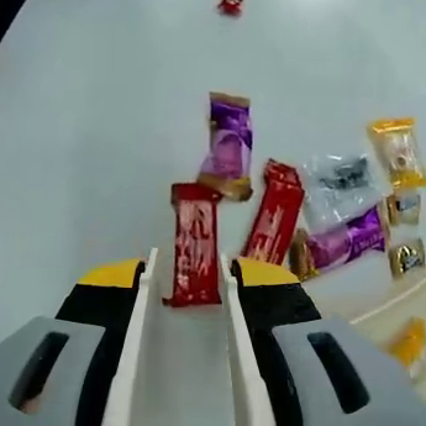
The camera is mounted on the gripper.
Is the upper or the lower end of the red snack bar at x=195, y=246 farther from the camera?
Upper
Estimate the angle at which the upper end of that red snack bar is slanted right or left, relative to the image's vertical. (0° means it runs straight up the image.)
0 deg
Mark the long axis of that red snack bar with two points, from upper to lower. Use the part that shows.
x=194, y=184 and x=195, y=307
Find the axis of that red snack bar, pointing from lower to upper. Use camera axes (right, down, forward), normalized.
(-0.04, -0.96, 0.26)
